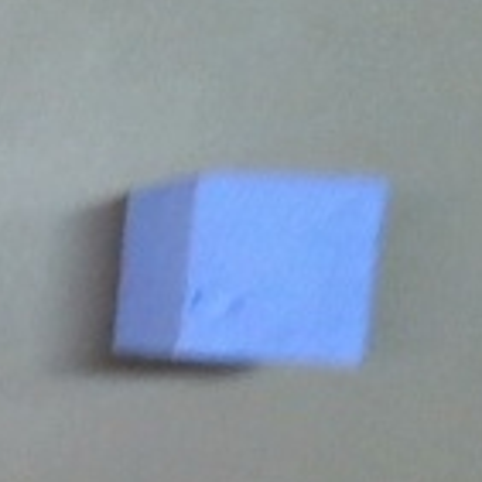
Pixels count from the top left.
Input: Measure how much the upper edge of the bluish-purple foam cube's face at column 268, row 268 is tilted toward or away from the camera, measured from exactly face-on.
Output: 0 deg.
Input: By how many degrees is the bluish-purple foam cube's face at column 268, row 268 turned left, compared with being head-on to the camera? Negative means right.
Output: -25
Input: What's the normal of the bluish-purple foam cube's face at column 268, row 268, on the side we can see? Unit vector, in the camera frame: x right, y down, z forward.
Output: x=0.41, y=-0.02, z=-0.91
